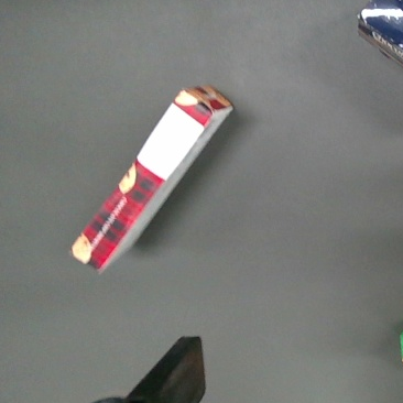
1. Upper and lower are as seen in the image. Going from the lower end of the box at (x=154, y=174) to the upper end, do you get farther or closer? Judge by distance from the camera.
Closer.
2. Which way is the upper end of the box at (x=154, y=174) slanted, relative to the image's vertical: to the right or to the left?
Right.
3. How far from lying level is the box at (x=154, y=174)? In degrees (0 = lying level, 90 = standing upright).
0 degrees.
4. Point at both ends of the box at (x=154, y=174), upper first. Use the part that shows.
(x=213, y=89) and (x=90, y=266)
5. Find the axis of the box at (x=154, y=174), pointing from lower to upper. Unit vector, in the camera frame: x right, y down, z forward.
x=0.53, y=-0.75, z=-0.39
